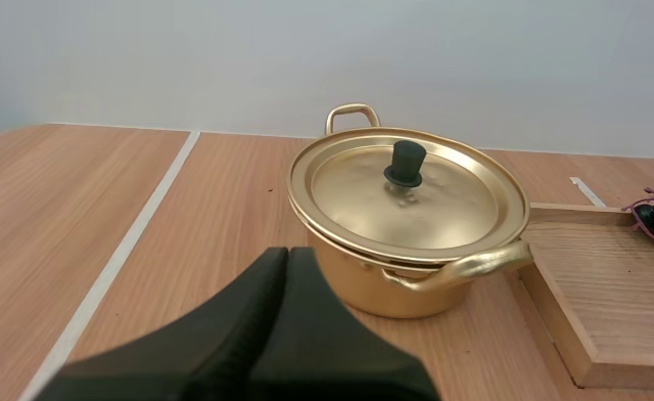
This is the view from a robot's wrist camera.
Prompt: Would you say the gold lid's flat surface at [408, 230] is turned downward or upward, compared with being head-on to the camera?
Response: Upward

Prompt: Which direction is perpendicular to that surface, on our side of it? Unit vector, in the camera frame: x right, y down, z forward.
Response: (0.02, -0.82, -0.57)

